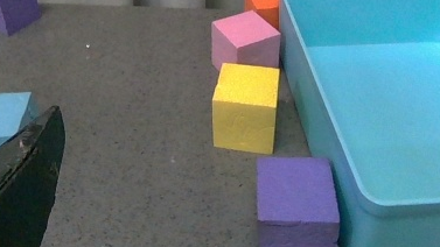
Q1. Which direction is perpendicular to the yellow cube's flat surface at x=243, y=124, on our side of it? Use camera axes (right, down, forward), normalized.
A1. [-0.17, 0.68, -0.71]

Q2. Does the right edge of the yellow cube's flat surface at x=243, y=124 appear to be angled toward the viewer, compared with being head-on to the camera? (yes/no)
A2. yes

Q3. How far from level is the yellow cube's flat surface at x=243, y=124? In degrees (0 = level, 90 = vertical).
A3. 90 deg

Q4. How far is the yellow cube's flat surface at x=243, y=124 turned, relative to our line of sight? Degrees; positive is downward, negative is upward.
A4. 44

